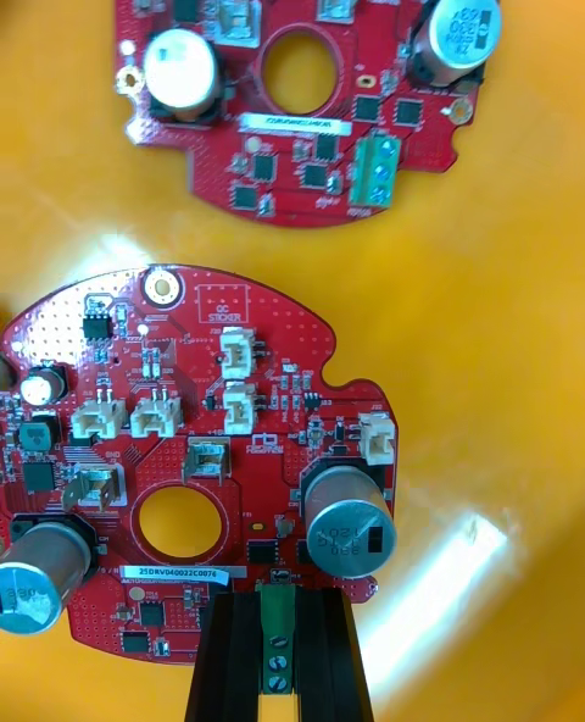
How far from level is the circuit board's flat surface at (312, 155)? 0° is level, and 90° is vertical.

8°.

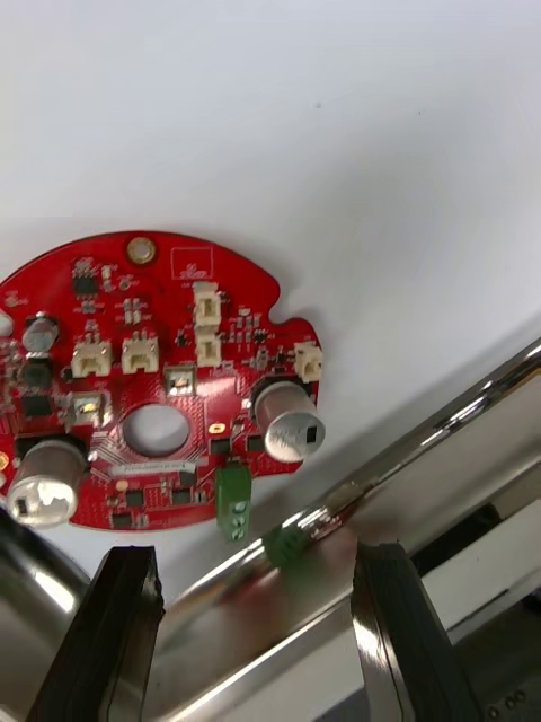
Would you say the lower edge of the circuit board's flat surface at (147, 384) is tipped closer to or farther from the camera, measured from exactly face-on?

Farther.

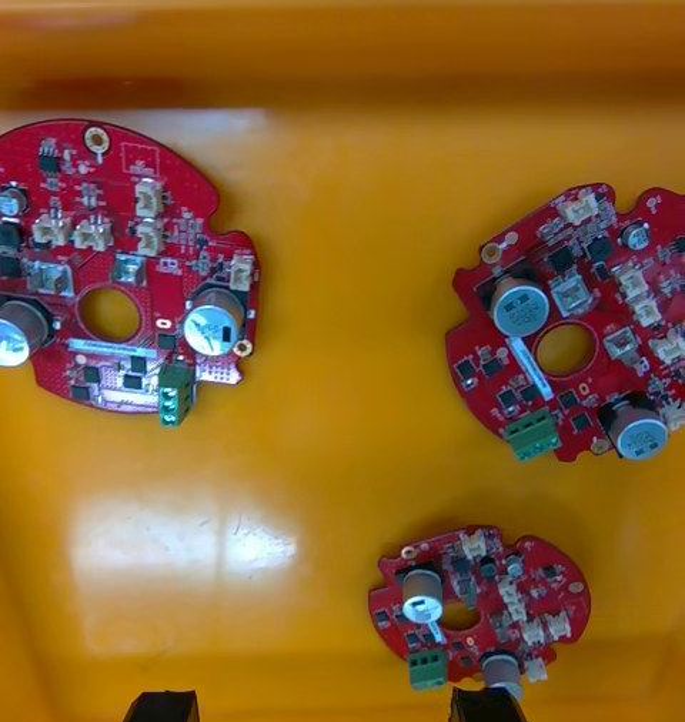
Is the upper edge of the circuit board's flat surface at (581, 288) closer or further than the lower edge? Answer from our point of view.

Closer.

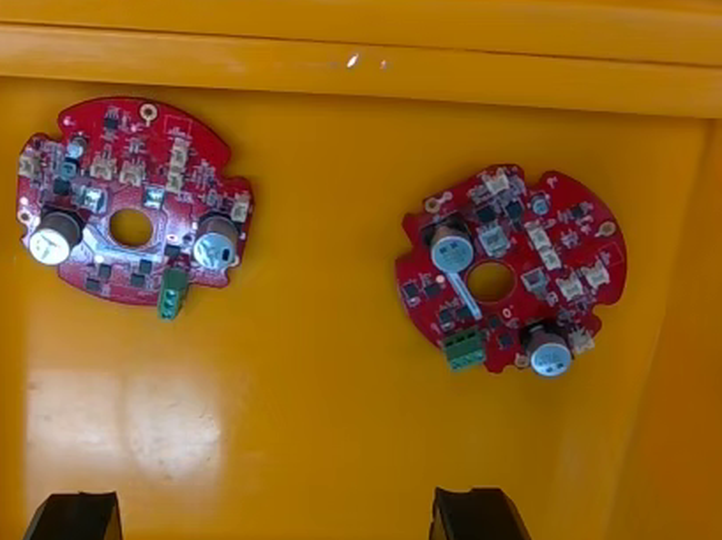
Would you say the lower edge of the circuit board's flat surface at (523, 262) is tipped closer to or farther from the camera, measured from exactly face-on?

Farther.

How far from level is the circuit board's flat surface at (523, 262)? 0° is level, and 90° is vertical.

9°.

